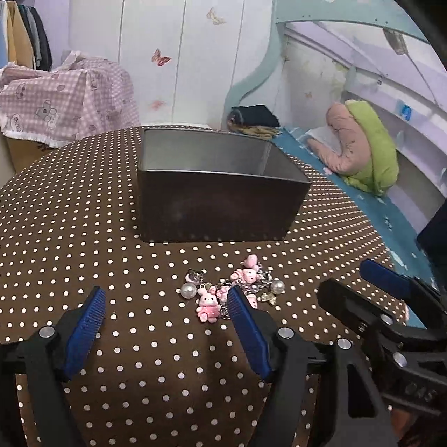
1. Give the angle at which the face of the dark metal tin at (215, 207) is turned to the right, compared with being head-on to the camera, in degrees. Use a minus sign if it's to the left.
16
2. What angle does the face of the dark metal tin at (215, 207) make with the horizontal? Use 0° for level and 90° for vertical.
90°
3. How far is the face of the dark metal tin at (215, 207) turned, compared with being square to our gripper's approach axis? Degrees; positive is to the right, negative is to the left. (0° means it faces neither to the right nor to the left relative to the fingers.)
4
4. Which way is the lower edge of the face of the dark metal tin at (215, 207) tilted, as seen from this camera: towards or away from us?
Away
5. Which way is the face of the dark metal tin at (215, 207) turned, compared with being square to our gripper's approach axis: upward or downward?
Down
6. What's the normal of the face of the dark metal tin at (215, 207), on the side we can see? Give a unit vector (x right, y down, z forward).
(0.23, 0.68, -0.70)
